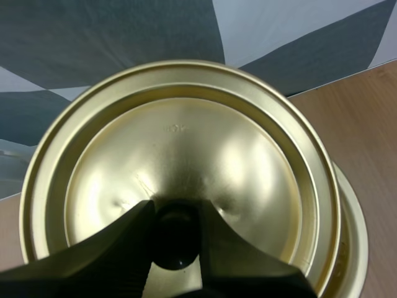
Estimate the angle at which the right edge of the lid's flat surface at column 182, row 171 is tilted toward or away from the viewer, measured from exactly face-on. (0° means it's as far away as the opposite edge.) 6° toward
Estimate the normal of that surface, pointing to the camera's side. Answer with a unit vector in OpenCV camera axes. x=-0.04, y=-0.07, z=-1.00
